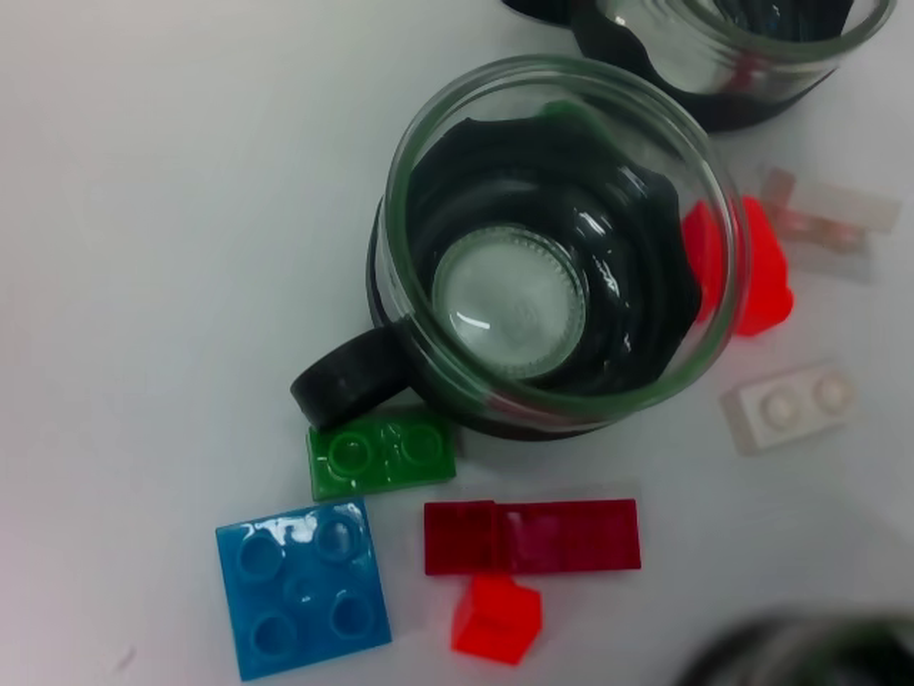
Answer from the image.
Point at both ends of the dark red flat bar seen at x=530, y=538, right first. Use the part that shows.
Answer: x=638, y=537 and x=423, y=540
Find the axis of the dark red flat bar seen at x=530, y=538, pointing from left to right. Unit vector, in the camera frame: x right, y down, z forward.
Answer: [1.00, 0.01, 0.08]
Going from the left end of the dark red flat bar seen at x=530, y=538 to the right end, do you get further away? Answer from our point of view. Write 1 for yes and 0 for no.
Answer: 1
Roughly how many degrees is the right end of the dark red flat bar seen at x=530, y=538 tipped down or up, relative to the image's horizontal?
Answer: Up by 1 deg.
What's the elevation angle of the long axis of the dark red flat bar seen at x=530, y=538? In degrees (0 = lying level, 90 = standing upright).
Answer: 8 deg.
